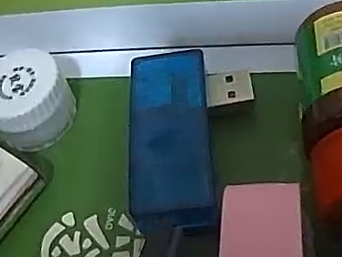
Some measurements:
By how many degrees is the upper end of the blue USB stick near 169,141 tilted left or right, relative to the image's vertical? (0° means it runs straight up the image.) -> left by 3°
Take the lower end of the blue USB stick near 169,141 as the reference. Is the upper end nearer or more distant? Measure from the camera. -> more distant
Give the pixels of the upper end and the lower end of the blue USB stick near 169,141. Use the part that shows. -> 165,50 and 173,232
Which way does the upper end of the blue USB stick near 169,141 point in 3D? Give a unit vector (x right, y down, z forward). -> (-0.04, -0.82, 0.57)
